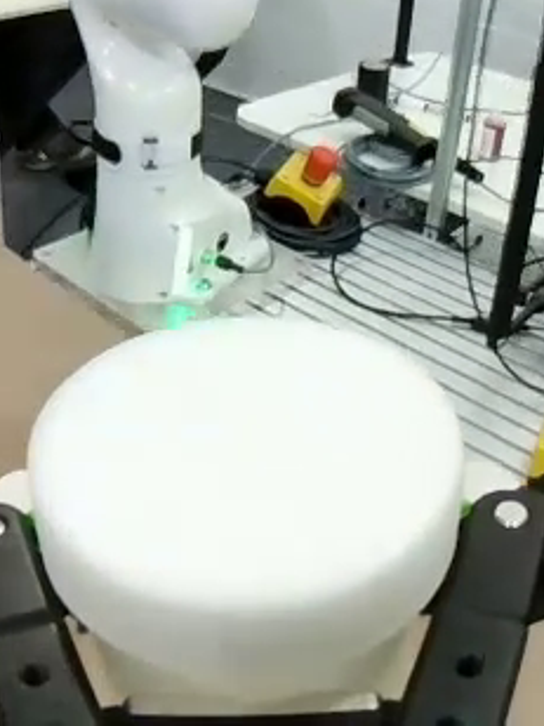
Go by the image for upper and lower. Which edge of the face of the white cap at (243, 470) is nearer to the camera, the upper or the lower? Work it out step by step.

Normal (right, down, forward): x=-0.03, y=-0.77, z=-0.64
Result: The lower edge

